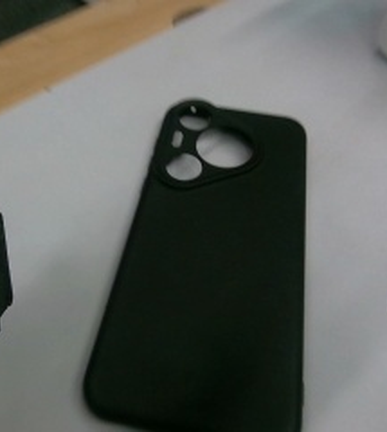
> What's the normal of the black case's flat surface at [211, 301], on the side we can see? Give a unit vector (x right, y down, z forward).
[0.06, -0.55, -0.83]
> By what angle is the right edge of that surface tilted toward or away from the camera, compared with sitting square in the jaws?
0 degrees
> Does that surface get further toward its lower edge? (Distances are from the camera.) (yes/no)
no
